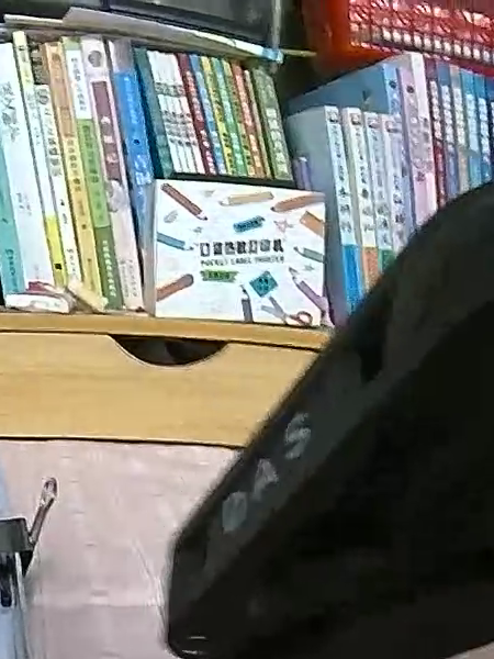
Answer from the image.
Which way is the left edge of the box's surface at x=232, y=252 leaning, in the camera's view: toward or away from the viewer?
toward
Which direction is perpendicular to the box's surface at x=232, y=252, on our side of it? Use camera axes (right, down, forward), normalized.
[0.25, 0.06, -0.97]
